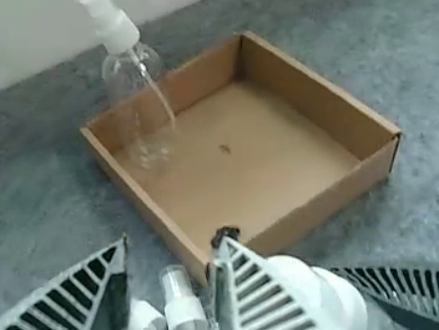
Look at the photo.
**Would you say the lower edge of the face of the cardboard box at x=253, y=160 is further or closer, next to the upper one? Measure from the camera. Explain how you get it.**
Normal (right, down, forward): x=-0.10, y=-0.63, z=-0.77
Result: Closer.

